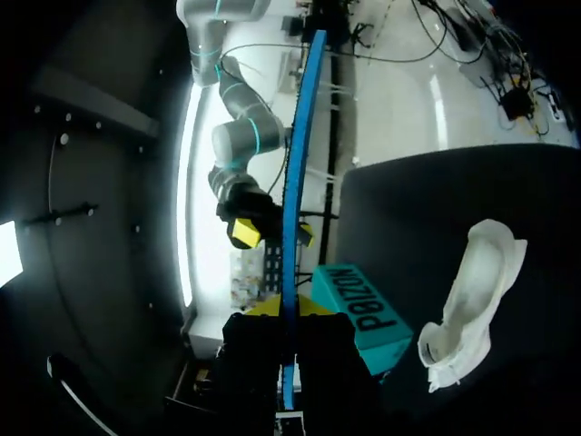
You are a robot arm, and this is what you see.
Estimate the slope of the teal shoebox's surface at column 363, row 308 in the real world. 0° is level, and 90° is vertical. 89°
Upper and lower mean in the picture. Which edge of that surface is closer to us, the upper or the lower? Lower
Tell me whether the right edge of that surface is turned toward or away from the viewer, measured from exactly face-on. Away
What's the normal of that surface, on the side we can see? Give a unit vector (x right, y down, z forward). (0.07, -0.97, -0.22)
